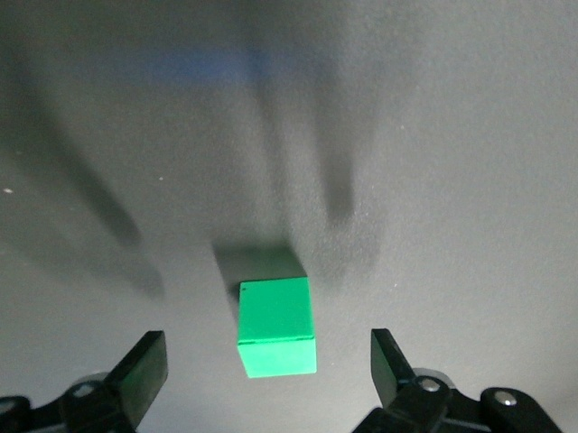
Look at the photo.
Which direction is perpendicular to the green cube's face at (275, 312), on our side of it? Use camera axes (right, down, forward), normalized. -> (-0.09, -0.71, -0.70)
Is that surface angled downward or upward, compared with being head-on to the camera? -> up
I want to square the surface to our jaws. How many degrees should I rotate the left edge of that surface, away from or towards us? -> turn it towards us by 4 deg
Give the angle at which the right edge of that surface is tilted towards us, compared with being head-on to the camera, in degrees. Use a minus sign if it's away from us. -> 8
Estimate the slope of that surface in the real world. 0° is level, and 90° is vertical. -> 89 deg
